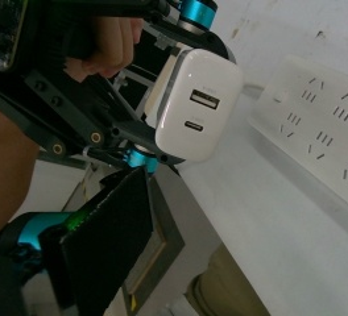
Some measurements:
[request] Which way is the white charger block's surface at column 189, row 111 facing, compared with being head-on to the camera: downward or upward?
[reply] downward
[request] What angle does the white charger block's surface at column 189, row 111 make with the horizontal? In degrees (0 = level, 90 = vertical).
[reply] 64°
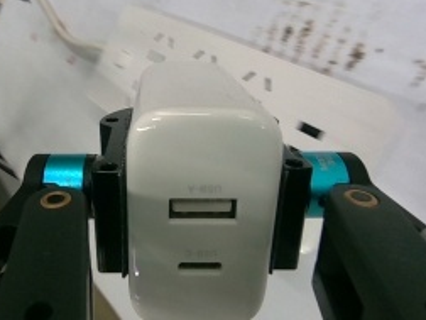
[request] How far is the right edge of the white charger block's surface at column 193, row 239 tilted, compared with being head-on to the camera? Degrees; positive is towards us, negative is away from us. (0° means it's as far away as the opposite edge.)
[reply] -6
